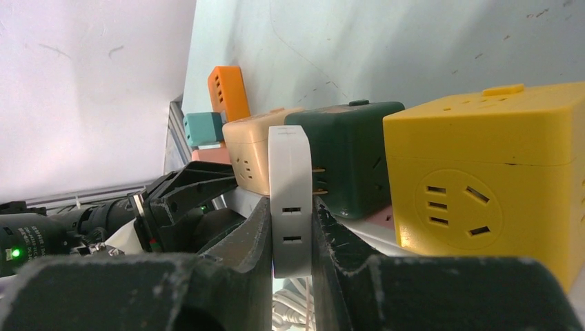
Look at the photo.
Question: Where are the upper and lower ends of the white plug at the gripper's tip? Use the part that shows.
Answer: 290,126 and 291,277

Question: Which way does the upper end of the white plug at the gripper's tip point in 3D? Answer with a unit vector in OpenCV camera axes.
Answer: (-0.01, -0.99, -0.14)

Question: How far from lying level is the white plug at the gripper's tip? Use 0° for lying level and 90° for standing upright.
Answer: 2 deg

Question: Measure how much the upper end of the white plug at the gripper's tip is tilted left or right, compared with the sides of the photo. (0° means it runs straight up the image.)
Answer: 0 deg

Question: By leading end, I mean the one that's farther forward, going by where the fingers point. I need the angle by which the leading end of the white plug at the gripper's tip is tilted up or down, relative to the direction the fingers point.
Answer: 47 deg up

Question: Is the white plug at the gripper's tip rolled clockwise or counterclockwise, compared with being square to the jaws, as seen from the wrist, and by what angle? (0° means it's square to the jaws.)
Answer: 1 deg counterclockwise

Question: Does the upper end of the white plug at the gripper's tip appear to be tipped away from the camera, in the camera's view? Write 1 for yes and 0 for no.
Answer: 0

